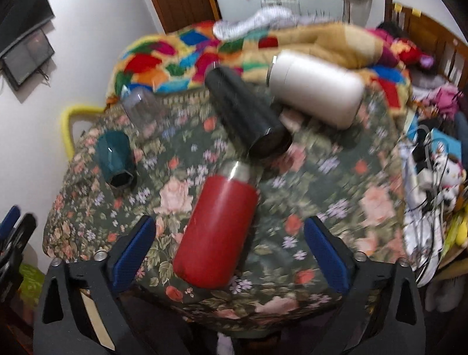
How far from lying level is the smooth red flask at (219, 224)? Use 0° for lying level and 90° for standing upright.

0°

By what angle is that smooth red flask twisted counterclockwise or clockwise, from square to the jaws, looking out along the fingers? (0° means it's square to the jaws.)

20° CW

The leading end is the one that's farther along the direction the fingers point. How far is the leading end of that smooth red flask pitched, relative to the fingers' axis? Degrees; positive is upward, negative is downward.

49

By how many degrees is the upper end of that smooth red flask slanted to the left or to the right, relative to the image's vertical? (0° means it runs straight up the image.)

16° right

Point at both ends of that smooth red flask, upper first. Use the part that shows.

(237, 160) and (200, 288)

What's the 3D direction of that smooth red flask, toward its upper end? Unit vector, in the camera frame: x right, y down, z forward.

x=0.25, y=-0.89, z=0.38

